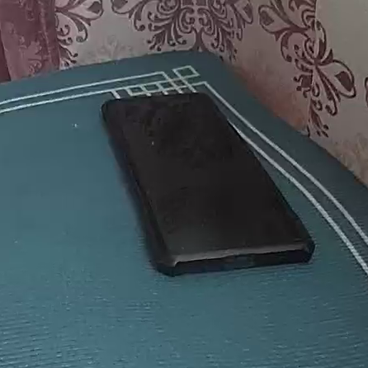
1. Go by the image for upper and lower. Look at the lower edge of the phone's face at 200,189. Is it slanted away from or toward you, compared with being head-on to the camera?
toward
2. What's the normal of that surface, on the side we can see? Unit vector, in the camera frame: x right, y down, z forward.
x=0.04, y=-0.83, z=-0.56
